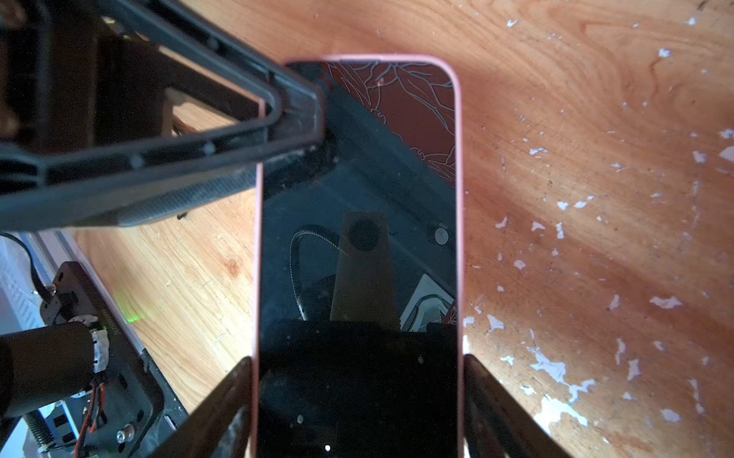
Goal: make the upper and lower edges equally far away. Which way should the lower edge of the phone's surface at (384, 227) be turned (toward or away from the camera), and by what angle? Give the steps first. Normal (right, down, forward): (-0.02, -0.08, -1.00)
Result: turn it away from the camera by 5°
